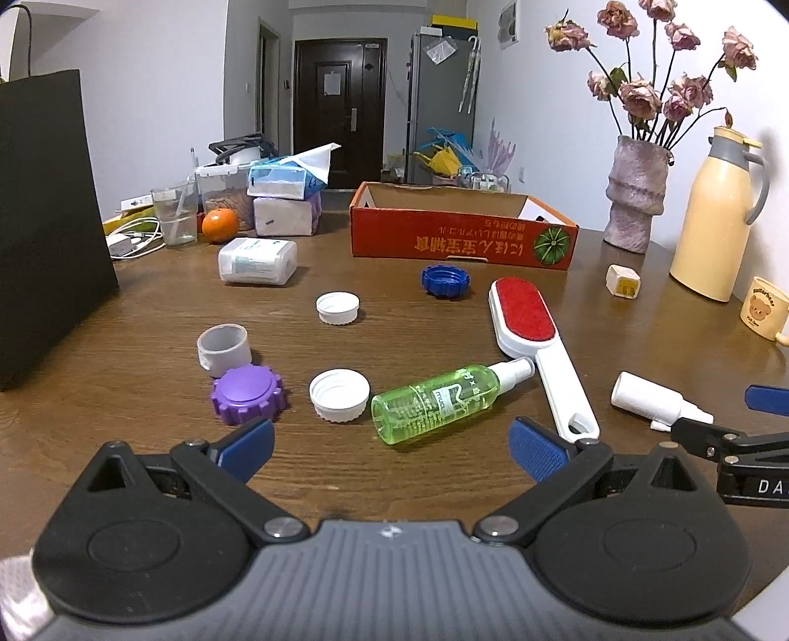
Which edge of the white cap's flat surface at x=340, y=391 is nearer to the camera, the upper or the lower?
the lower edge

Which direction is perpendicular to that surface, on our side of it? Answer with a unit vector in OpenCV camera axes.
(0.03, -0.85, -0.52)

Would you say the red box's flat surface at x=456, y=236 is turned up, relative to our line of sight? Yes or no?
no

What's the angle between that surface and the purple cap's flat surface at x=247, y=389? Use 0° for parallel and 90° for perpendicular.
89°

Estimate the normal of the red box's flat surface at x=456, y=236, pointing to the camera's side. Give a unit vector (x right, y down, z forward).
(-0.01, 0.54, -0.84)

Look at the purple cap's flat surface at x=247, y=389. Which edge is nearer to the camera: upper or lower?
the lower edge

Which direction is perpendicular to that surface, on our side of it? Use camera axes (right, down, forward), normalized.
(0.06, -0.85, -0.52)

